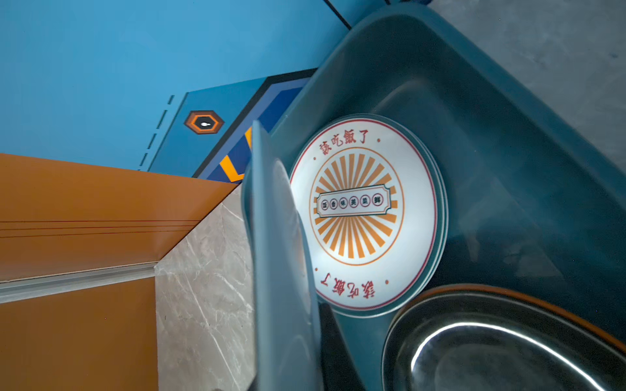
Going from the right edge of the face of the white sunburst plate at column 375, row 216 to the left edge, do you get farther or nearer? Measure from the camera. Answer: Farther.
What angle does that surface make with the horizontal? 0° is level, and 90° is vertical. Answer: 1°.
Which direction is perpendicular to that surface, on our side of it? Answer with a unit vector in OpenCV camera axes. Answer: x=-0.66, y=-0.08, z=-0.75
